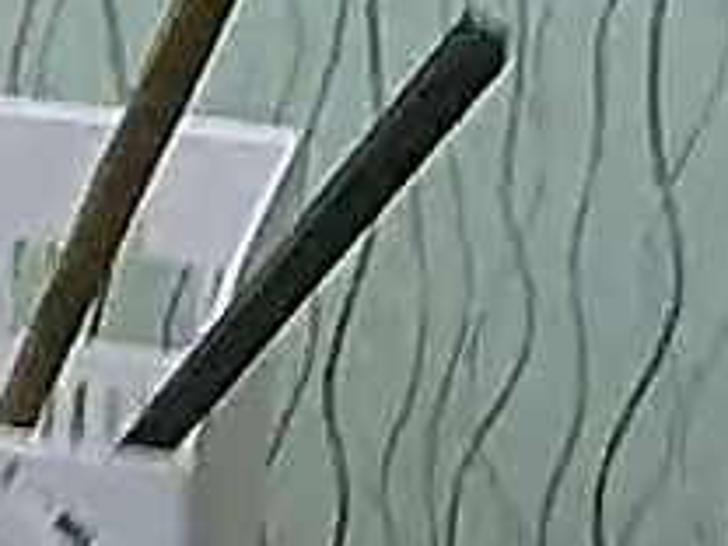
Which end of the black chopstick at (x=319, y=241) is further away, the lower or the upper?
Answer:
the lower end
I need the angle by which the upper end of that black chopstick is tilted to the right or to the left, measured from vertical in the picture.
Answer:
to the right by 40 deg
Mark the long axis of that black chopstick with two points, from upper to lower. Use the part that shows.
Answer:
(x=498, y=26) and (x=139, y=456)
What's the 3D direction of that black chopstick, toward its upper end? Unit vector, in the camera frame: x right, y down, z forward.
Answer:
[0.49, -0.56, -0.67]
